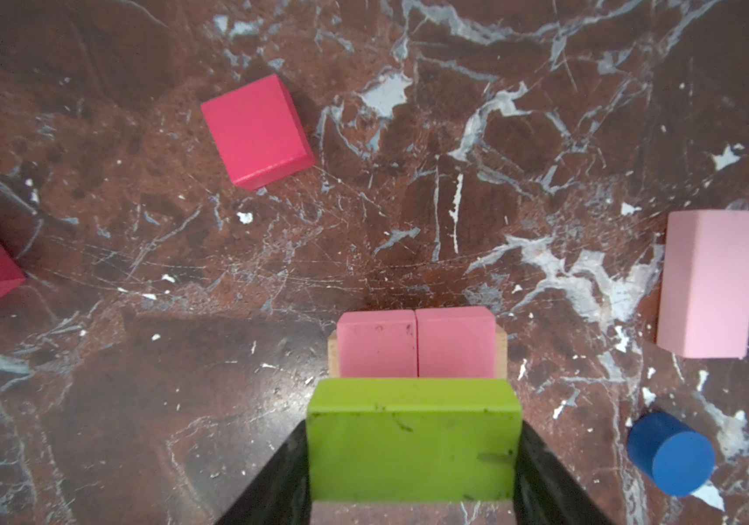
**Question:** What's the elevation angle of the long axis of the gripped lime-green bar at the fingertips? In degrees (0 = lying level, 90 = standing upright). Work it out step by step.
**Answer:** Ends: left x=303, y=446; right x=527, y=441
Axis, right to left (right, down, forward): [-1.00, 0.00, 0.09]
Up: [-0.07, 0.10, -0.99]
Result: 1°

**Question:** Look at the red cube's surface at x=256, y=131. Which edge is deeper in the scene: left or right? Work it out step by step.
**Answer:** Normal (right, down, forward): [-0.08, 0.10, -0.99]
Result: left

